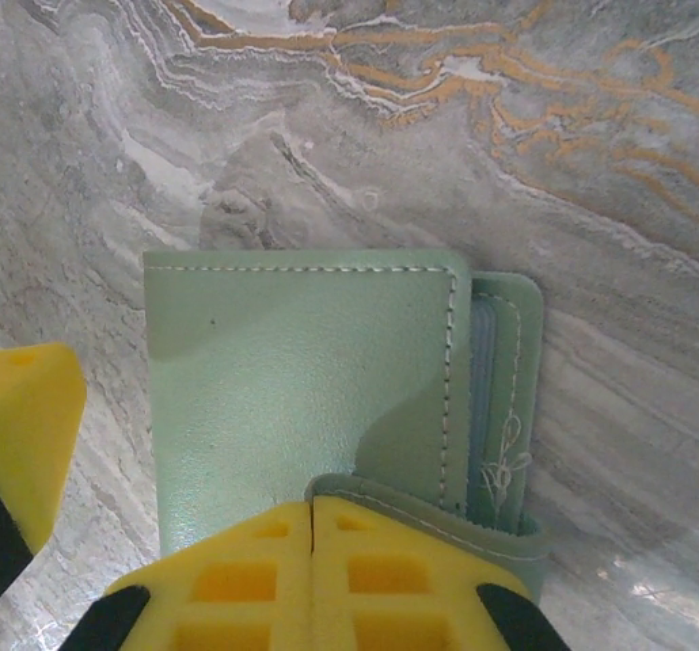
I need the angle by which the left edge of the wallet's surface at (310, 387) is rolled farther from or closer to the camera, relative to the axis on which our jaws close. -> Farther by 25°
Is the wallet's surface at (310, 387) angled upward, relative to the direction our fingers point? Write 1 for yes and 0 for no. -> 1
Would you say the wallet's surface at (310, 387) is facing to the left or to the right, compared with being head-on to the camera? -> Left
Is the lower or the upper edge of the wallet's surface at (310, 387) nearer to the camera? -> Upper
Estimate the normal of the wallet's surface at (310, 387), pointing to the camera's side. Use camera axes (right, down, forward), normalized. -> [-0.34, 0.15, -0.93]
